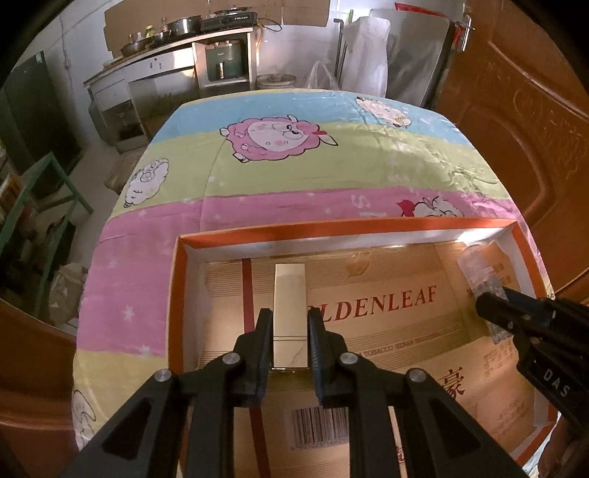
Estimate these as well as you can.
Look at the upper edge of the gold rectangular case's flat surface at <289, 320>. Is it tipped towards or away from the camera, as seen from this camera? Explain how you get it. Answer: Normal (right, down, forward): x=-0.02, y=-0.63, z=-0.78
Result: away
